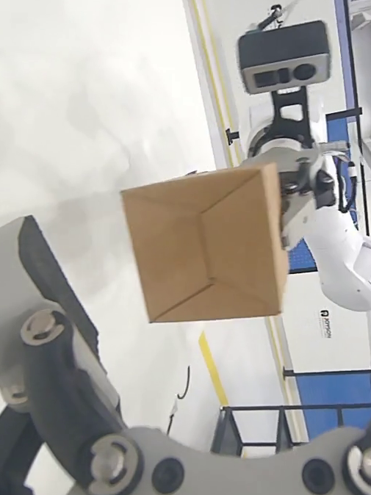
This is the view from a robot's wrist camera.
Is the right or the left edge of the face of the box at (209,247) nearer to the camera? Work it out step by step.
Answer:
Normal (right, down, forward): [-0.35, 0.34, -0.87]
Result: The right edge.
